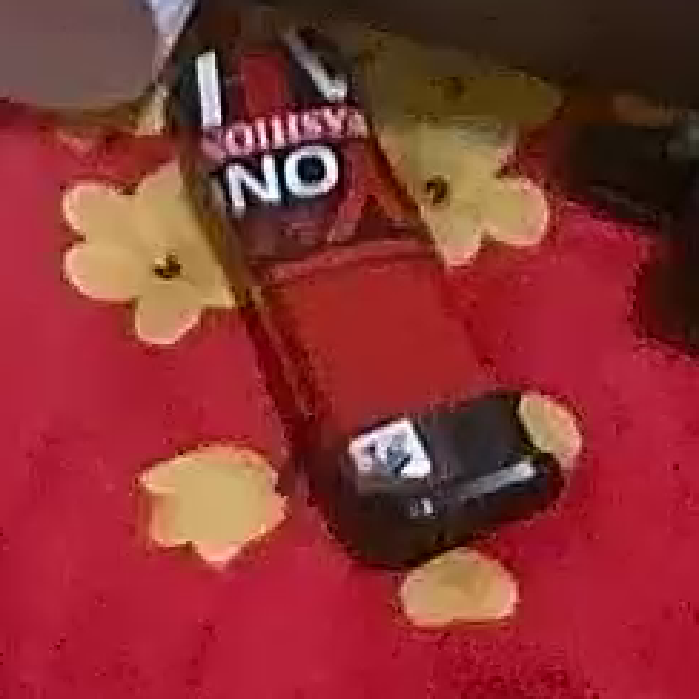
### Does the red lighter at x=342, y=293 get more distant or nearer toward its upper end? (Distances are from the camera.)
More distant.

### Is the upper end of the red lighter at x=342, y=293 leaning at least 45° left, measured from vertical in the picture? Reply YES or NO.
NO

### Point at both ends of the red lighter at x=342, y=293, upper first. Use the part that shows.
x=238, y=34 and x=450, y=549

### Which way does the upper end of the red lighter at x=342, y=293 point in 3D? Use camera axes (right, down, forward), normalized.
x=-0.30, y=-0.78, z=0.55

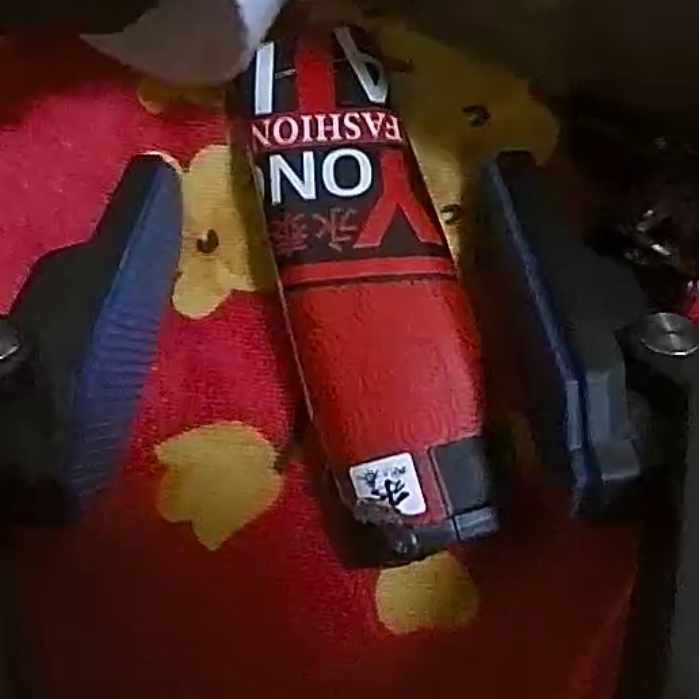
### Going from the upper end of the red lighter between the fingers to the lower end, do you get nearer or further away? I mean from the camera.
Nearer.

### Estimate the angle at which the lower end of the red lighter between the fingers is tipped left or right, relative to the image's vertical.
15° right.

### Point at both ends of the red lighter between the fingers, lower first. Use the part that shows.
x=438, y=554 and x=297, y=33

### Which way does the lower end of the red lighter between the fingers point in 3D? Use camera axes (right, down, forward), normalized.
x=0.23, y=0.94, z=-0.27

